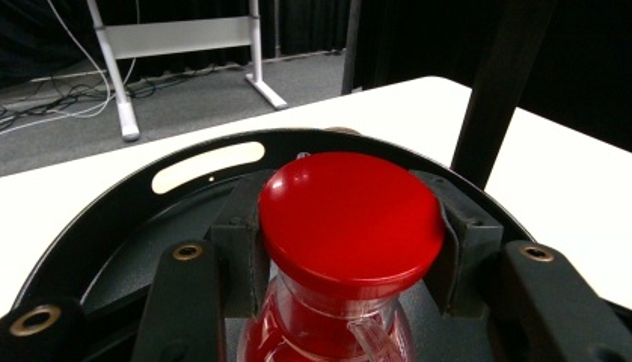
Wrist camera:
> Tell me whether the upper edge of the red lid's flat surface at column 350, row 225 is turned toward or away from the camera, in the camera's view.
away
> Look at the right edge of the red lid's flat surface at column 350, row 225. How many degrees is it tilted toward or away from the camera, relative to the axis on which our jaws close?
away by 3 degrees
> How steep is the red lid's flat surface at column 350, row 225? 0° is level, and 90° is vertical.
1 degree
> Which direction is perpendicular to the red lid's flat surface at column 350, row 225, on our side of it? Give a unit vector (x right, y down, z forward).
(0.06, -0.79, -0.61)
